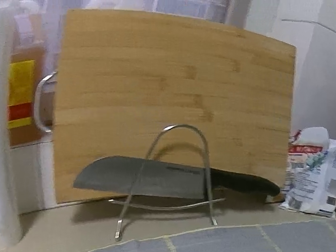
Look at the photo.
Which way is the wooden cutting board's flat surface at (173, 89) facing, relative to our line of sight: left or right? right
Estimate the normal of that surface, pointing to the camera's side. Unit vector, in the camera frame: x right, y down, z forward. [0.33, -0.06, -0.94]
